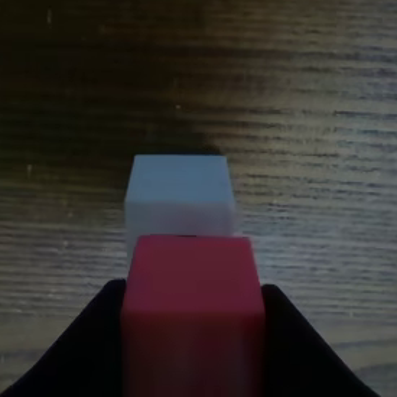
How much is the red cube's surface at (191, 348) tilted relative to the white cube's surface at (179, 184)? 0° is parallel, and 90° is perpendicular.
65 degrees
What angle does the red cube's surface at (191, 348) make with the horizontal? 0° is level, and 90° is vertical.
18 degrees
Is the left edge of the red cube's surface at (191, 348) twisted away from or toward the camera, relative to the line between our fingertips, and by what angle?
5 degrees toward the camera
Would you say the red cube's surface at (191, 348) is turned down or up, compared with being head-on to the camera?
Down
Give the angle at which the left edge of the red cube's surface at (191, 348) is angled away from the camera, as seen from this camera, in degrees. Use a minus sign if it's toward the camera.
-3
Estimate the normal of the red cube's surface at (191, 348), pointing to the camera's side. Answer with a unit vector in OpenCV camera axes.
x=0.06, y=0.18, z=-0.98
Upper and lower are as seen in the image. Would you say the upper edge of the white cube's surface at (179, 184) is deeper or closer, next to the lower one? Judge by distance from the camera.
Deeper
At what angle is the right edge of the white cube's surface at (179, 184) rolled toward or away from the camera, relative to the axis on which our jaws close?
4 degrees away from the camera
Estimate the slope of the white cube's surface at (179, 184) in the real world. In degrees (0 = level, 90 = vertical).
83 degrees
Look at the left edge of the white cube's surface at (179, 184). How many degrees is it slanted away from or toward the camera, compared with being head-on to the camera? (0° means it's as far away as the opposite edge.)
4 degrees toward the camera
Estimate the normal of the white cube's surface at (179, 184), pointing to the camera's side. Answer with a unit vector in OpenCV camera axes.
x=0.06, y=-0.81, z=-0.58
